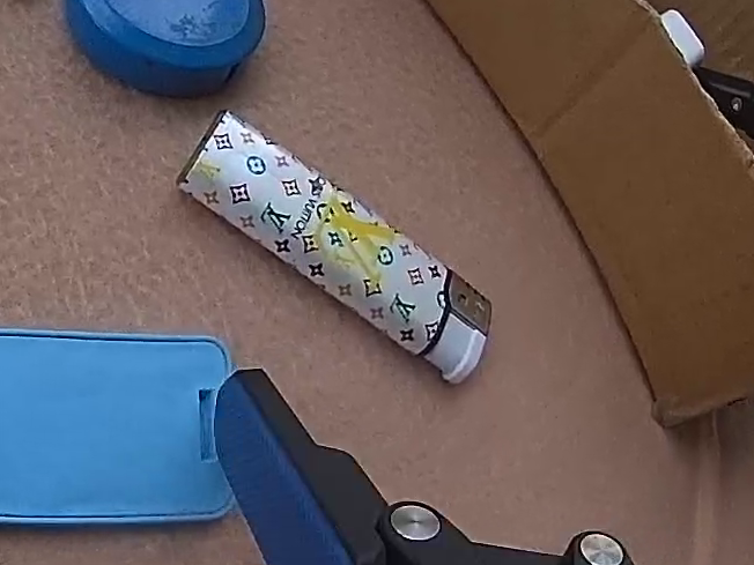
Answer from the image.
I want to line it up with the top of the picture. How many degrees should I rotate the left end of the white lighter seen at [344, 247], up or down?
turn it down by 37 deg
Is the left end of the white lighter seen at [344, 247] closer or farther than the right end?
closer
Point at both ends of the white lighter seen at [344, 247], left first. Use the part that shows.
[199, 143] and [484, 355]
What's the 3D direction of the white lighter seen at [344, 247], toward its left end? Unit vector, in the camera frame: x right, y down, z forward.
(-0.77, -0.56, -0.30)
